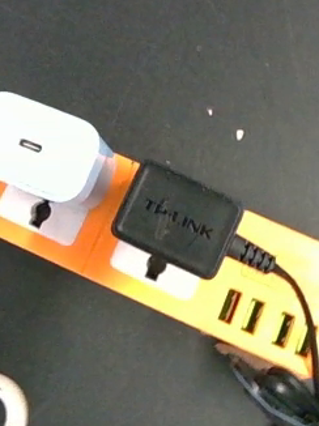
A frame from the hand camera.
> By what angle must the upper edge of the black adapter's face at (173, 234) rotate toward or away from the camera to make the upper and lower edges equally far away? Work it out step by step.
Normal (right, down, forward): x=-0.03, y=-0.04, z=-1.00
Result: 0°
